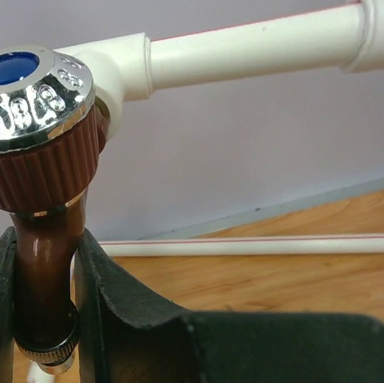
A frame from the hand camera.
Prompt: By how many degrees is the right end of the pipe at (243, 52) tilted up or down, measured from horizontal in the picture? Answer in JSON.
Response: {"direction": "up", "degrees": 8}

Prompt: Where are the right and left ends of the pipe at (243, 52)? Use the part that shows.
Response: (363, 34) and (150, 64)

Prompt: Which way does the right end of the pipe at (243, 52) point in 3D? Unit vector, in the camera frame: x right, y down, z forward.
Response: x=1.00, y=-0.02, z=0.04

